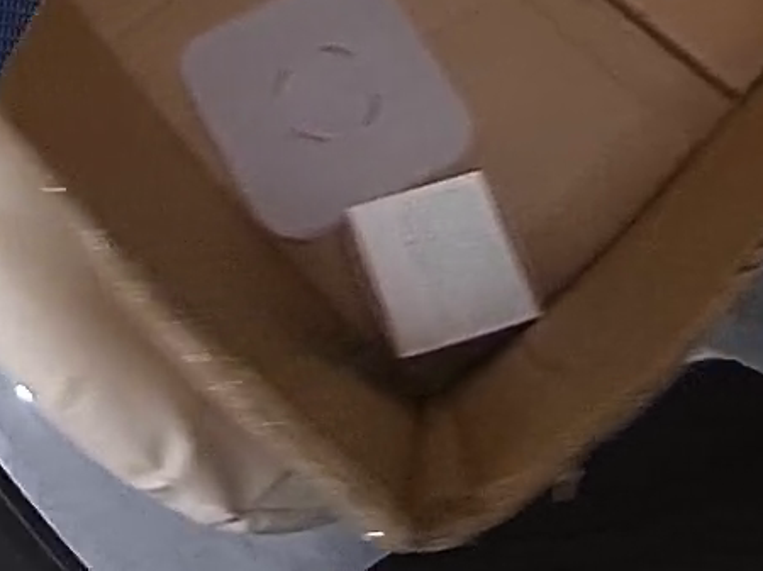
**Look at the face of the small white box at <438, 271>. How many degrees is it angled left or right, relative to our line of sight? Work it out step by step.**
Normal (right, down, forward): (-0.06, -0.02, -1.00)
Result: 1 deg left.

